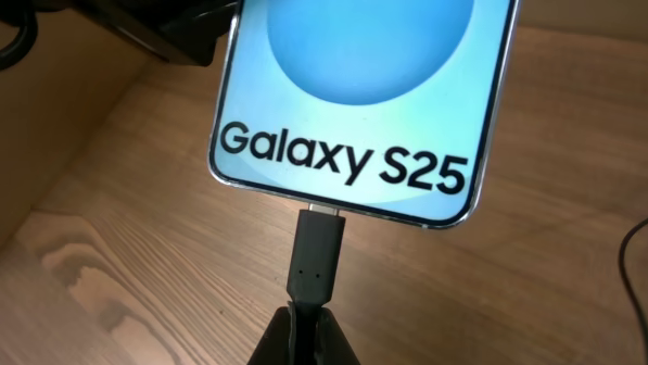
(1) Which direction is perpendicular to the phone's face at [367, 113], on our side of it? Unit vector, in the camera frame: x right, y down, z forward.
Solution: x=-0.23, y=-0.07, z=-0.97
